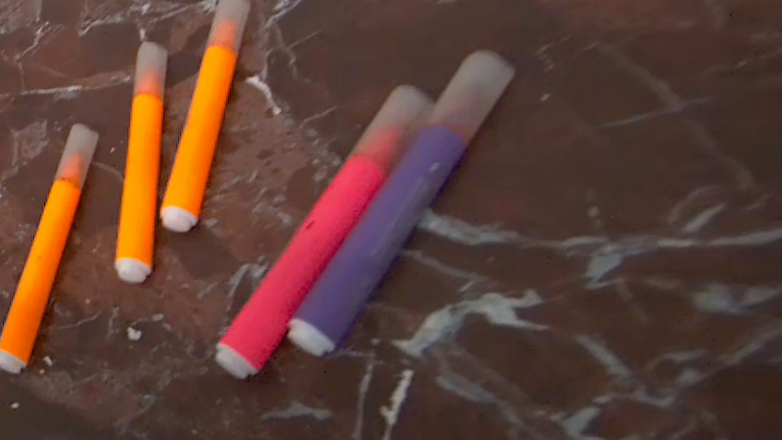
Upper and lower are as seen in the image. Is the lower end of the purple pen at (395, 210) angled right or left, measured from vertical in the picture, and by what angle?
33° left
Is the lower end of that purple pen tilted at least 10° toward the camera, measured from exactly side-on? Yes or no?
yes
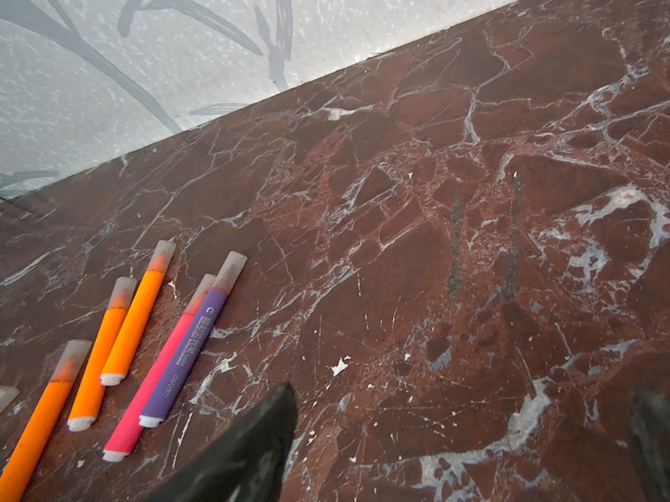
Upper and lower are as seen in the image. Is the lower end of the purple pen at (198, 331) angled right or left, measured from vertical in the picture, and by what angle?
28° left
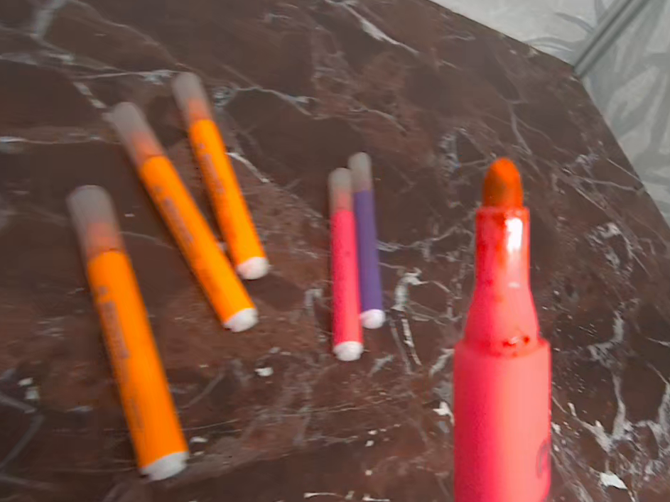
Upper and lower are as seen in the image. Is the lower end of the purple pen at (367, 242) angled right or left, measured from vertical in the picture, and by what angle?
4° right
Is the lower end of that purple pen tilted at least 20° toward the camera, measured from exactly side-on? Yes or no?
yes
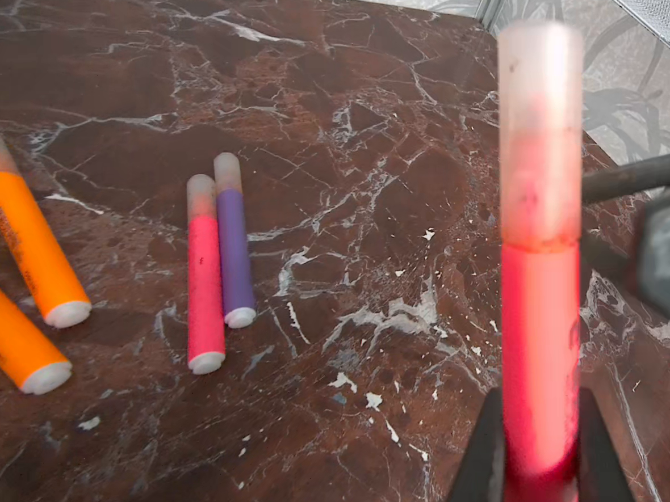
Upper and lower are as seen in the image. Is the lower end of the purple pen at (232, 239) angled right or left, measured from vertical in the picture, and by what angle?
5° right
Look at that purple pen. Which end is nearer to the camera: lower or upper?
lower
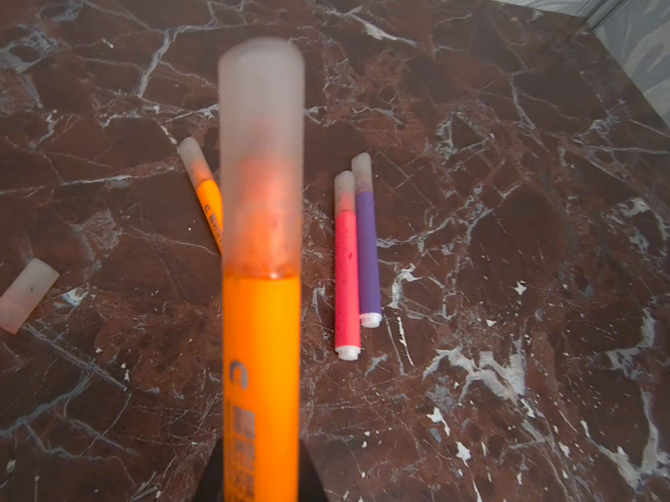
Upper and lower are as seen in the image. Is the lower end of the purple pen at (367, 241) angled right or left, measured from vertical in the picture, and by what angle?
3° right
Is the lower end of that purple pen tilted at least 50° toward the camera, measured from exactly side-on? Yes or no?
no
